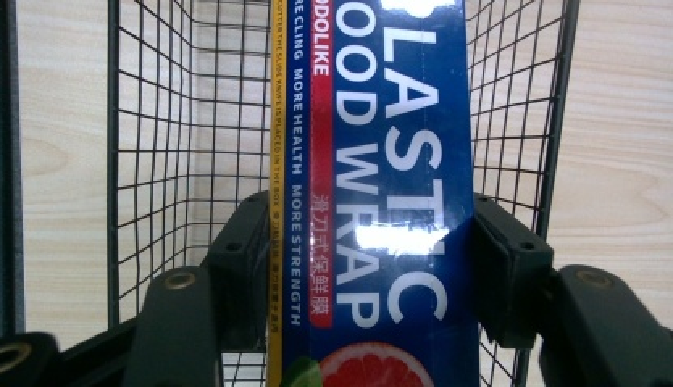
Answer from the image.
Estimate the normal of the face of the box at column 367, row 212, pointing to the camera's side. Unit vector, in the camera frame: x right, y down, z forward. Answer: [0.13, -0.13, -0.98]
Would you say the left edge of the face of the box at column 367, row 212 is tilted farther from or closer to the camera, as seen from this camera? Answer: Closer
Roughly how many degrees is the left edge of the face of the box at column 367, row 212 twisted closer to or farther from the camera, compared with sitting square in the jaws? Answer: Closer by 7 degrees
